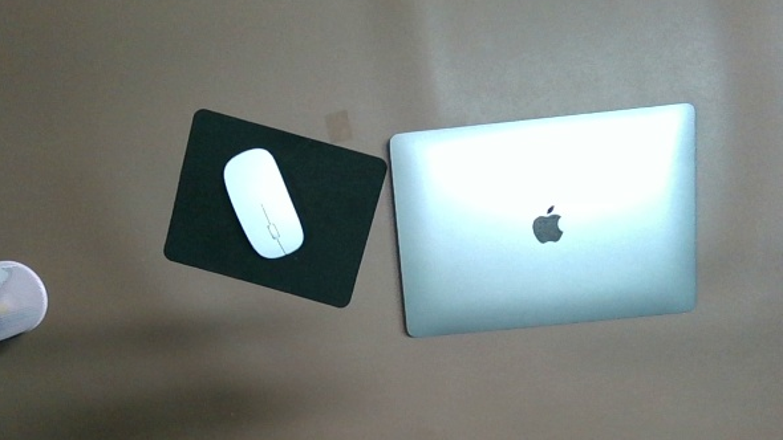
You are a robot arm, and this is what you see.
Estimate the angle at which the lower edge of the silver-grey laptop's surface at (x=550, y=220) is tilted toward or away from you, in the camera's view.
1° away
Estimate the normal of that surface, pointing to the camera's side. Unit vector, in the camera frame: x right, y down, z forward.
[0.02, 0.01, -1.00]
